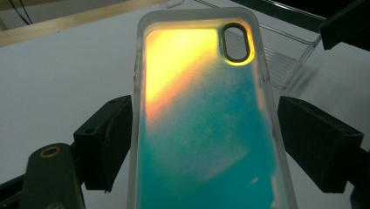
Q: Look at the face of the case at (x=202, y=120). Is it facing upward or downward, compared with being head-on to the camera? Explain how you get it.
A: Normal (right, down, forward): x=-0.03, y=-0.31, z=-0.95
Result: Upward
